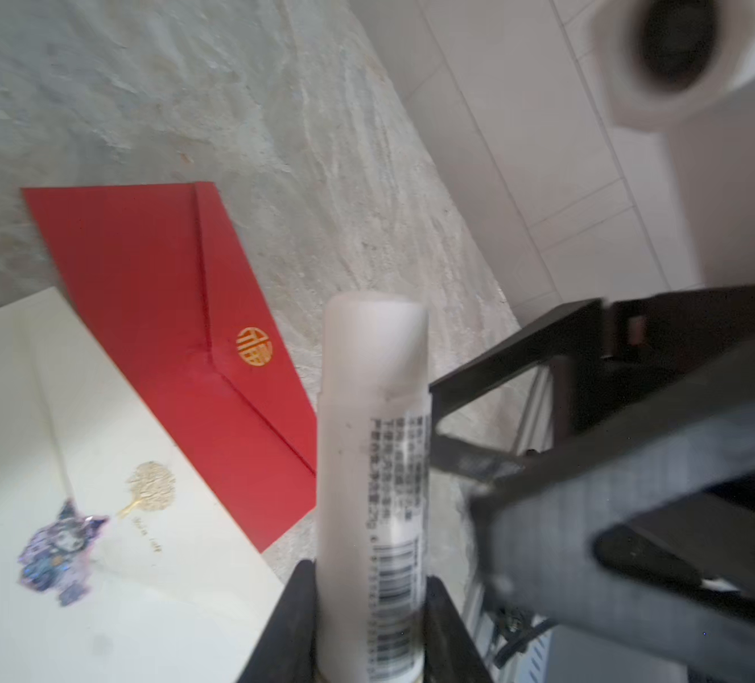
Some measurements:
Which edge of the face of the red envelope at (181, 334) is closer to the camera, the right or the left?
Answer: left
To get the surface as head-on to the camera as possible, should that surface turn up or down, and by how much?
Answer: turn it 19 degrees down
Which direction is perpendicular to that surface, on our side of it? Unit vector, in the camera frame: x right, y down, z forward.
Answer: (0.69, -0.30, -0.66)
